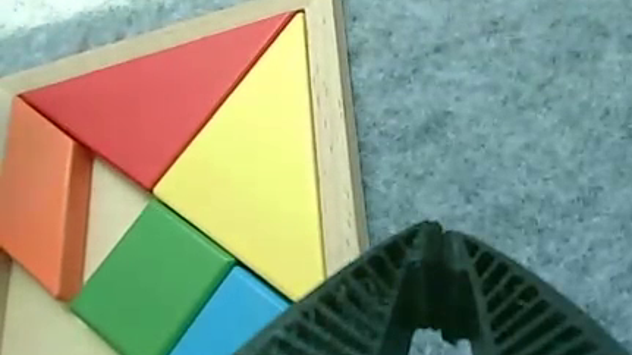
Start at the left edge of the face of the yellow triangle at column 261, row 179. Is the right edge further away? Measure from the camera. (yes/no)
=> No
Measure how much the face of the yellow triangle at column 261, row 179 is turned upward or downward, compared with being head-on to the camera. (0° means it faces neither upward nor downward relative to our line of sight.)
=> 23 degrees up
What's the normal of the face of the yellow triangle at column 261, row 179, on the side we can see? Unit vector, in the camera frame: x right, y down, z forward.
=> (-0.42, -0.34, -0.84)
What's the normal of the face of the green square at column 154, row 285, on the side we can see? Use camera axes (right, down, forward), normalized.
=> (-0.44, -0.32, -0.84)
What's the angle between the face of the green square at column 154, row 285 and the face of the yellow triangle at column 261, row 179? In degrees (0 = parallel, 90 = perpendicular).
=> 2 degrees
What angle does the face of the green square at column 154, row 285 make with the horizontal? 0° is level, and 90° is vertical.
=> 1 degree
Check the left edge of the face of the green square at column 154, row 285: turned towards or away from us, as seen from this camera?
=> Away
